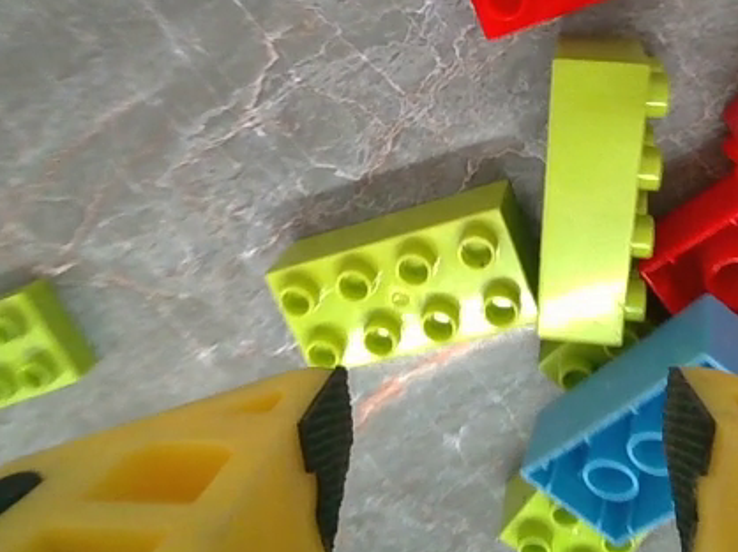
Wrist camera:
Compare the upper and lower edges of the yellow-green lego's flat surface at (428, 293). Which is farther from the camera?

Lower

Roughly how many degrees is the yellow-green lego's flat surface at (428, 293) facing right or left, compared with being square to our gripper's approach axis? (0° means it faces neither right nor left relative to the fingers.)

8° left

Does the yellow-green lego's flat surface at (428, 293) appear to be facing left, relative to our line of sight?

Yes

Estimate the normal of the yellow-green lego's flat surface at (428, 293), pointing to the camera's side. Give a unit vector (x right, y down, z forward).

[-0.31, 0.45, -0.84]

